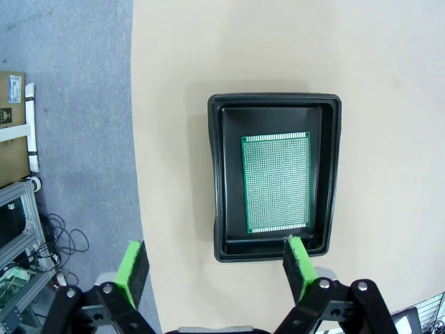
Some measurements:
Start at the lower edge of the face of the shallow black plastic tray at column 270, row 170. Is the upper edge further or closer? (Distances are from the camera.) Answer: Closer.
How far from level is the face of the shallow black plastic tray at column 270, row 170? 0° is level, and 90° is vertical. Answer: 1°.
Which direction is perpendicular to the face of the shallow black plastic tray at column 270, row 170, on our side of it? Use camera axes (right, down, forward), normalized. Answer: x=0.00, y=0.25, z=-0.97
